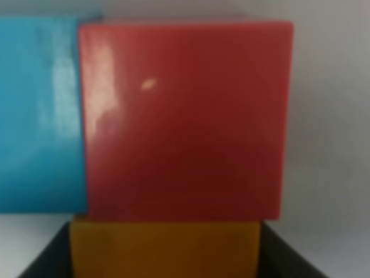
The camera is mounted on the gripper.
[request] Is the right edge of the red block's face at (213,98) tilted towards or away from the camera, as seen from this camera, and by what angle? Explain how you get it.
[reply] Normal (right, down, forward): (0.00, 0.20, -0.98)
Result: Away by 4 deg.
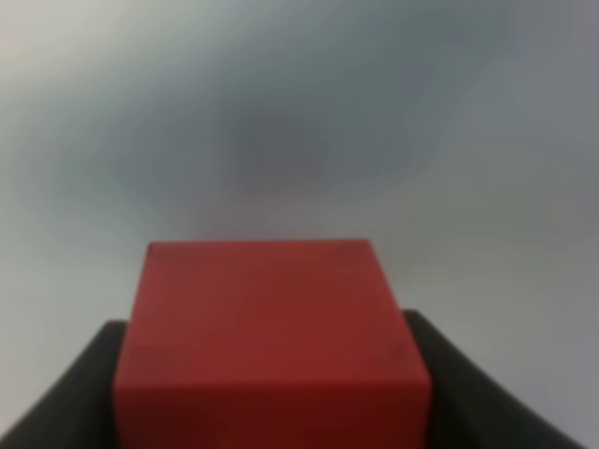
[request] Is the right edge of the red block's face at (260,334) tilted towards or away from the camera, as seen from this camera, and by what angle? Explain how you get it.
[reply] Normal (right, down, forward): (0.04, -0.87, -0.49)
Result: Away by 2 deg.
